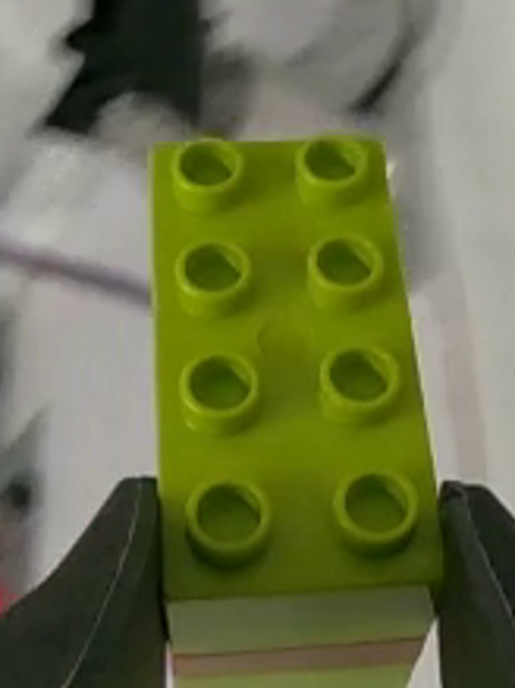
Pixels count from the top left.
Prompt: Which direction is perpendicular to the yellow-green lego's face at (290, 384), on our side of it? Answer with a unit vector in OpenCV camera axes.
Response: [-0.02, -0.57, -0.82]

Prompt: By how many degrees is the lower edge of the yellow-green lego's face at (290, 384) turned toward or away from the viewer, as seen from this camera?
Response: 33 degrees toward the viewer

